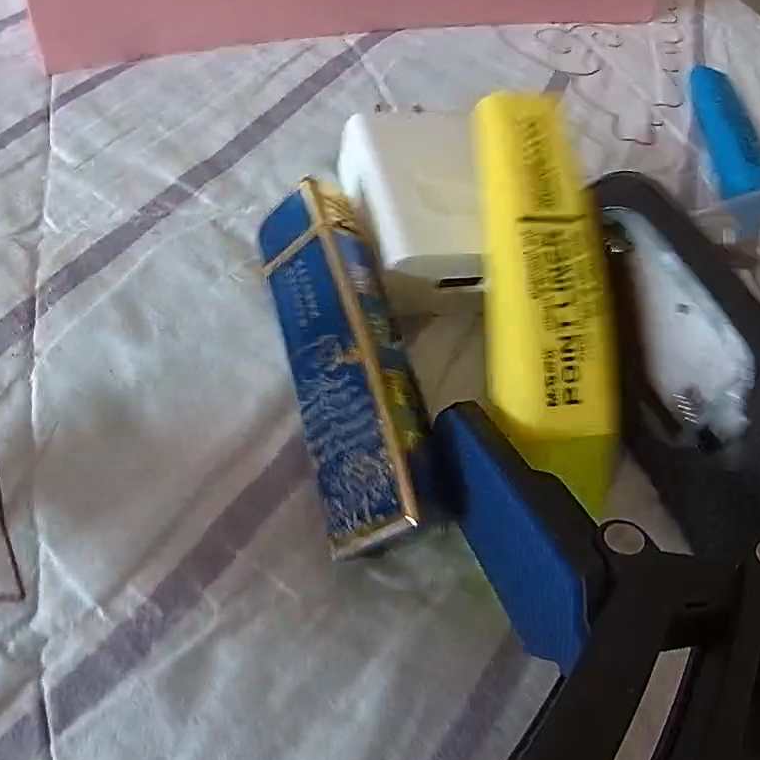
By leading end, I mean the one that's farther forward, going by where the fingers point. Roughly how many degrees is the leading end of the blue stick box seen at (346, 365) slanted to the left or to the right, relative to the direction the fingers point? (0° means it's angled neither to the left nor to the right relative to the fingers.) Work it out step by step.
Ends: upper (297, 181); lower (386, 549)
Axis, lower to upper (right, down, forward): x=-0.25, y=-0.89, z=0.37
Fingers: x=-0.31, y=-0.48, z=0.82
Result: To the left by 5 degrees.

